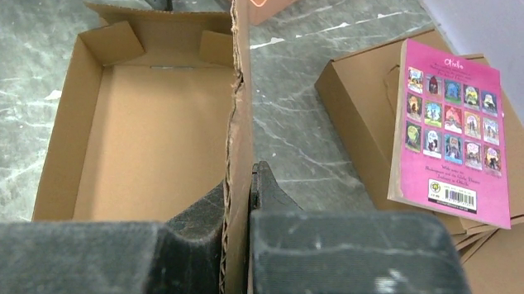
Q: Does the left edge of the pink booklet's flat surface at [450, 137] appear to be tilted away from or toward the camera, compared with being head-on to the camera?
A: toward
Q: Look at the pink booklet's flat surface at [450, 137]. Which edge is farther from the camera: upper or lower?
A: upper
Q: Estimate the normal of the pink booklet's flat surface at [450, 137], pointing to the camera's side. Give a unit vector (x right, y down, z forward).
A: (0.16, -0.31, -0.94)
